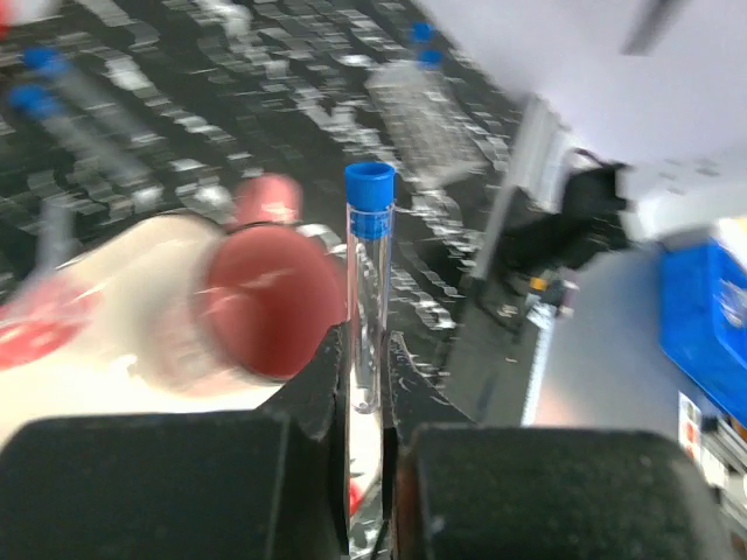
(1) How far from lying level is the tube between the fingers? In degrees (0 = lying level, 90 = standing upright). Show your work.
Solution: Ends: upper [371, 161]; lower [368, 413]
Axis, lower to upper (right, down, forward): (0.02, -0.88, -0.47)
Up: (0.55, -0.28, -0.78)
Result: 39°.
